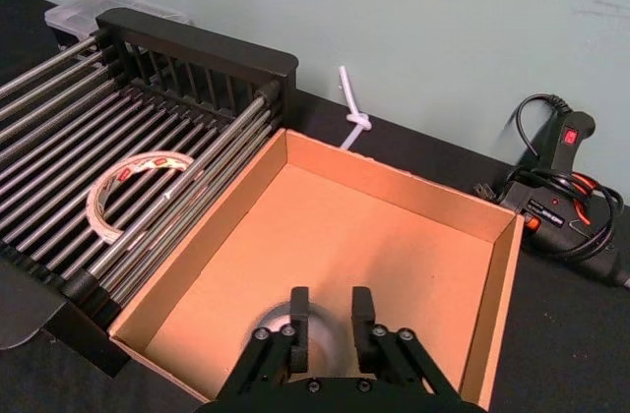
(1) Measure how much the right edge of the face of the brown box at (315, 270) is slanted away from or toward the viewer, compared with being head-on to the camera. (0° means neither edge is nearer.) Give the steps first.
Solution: Normal (right, down, forward): (0.00, -0.62, -0.79)
Result: 0 degrees.
